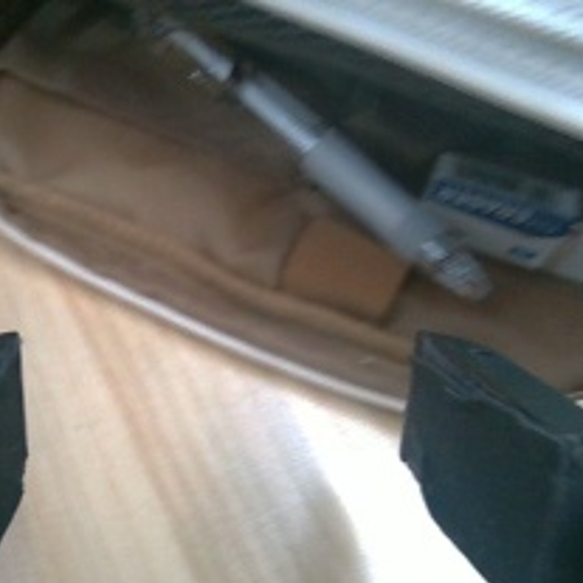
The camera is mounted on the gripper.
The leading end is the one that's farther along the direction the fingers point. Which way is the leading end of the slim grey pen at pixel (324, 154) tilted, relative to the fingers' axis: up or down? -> up
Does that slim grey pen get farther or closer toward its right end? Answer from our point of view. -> closer
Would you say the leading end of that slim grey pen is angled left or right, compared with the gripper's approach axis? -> left
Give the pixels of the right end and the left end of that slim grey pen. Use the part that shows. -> (484, 296) and (163, 13)
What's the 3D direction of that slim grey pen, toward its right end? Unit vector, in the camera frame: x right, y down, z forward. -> (0.63, 0.69, -0.37)
